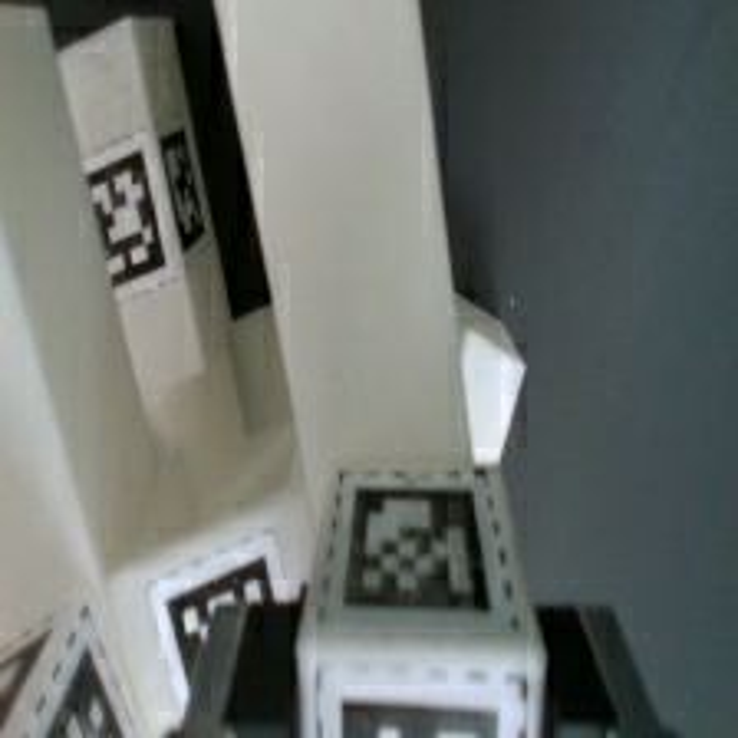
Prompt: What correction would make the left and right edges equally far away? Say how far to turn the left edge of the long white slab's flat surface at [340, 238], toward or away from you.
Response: 0°

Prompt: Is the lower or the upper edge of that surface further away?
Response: the lower edge

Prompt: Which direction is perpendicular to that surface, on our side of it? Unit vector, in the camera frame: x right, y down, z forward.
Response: [0.05, 0.32, -0.95]

